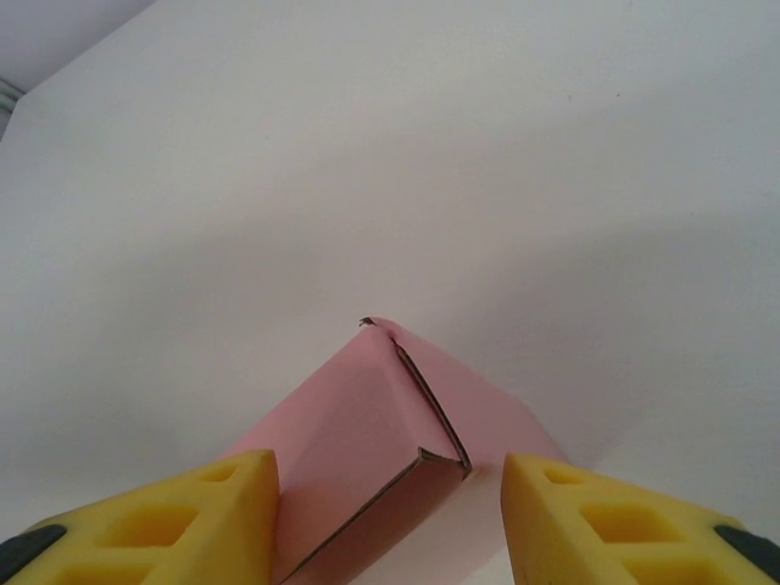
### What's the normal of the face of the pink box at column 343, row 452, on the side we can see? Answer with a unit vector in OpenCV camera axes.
[-0.60, -0.60, -0.53]

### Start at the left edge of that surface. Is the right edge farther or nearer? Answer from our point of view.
nearer

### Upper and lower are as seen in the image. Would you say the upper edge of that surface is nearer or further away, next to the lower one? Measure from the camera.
further away

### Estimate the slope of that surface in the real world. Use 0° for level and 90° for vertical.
22°

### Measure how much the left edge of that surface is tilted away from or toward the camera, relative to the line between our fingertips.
away by 36°

